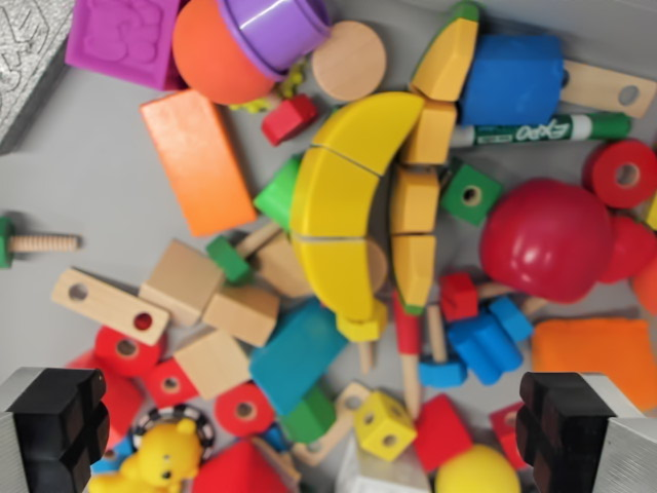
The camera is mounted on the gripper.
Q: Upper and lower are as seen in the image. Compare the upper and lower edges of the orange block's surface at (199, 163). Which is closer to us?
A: upper
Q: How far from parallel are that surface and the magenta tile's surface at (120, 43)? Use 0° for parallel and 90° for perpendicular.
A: 5°
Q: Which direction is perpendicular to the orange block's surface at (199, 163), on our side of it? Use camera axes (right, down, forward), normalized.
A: (0.03, 0.30, -0.95)
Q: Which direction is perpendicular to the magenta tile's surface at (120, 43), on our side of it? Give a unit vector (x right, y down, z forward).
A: (0.03, 0.22, -0.98)
